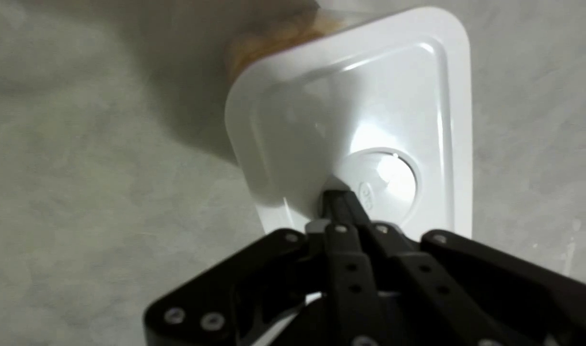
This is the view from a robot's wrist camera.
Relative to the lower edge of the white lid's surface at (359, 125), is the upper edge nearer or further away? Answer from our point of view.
Nearer
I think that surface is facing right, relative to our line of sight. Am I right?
Yes
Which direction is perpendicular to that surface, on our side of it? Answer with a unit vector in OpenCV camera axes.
(0.13, 0.45, -0.88)
